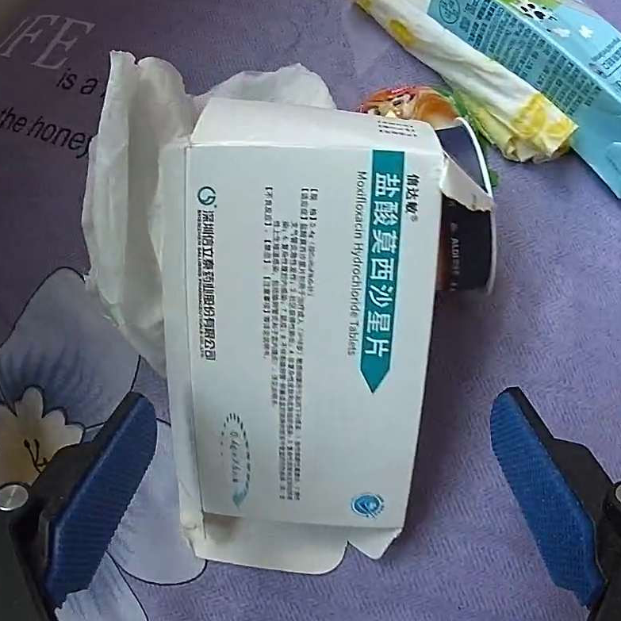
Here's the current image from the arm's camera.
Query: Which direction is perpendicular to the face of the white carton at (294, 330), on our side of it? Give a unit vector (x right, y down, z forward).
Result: (-0.08, 0.29, -0.95)
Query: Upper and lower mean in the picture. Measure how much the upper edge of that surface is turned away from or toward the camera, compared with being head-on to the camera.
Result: 19 degrees toward
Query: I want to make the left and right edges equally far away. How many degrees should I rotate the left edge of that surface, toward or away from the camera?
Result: Turn it 7 degrees toward the camera
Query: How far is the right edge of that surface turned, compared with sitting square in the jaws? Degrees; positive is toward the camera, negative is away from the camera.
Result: 3
